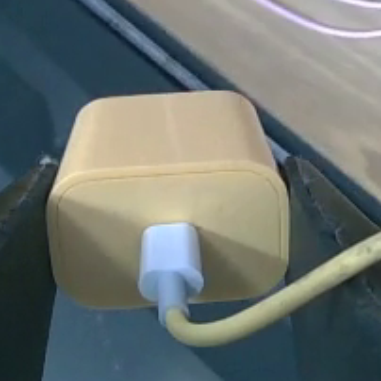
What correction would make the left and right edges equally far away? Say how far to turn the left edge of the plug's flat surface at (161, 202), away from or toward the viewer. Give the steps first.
Normal (right, down, forward): x=0.07, y=0.44, z=-0.90
Result: Turn it away from the viewer by 2°.
